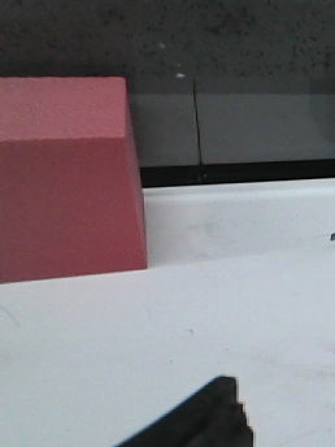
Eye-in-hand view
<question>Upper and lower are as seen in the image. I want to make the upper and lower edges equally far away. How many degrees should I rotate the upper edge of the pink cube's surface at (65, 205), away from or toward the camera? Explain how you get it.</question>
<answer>Normal (right, down, forward): (0.04, 0.54, -0.84)
Result: Turn it away from the camera by 32 deg.</answer>
